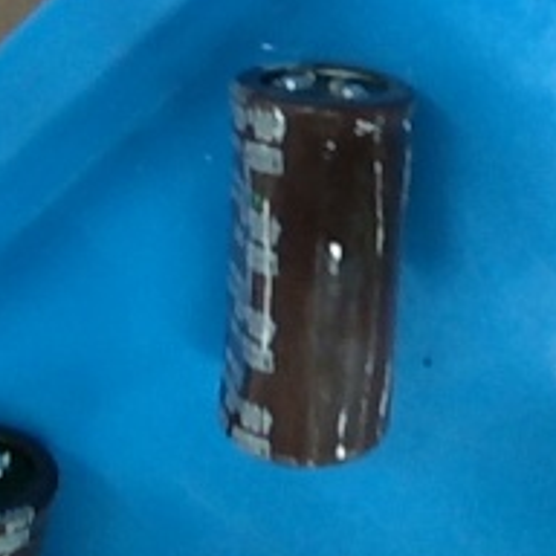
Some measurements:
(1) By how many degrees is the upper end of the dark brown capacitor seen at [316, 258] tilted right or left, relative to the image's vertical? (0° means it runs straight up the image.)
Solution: right by 4 deg
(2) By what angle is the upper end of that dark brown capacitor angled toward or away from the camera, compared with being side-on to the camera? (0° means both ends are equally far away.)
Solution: toward by 24 deg
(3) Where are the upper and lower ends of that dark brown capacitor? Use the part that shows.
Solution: [330, 64] and [301, 463]
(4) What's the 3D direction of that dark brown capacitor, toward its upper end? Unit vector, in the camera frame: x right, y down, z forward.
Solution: x=0.05, y=-0.91, z=-0.41
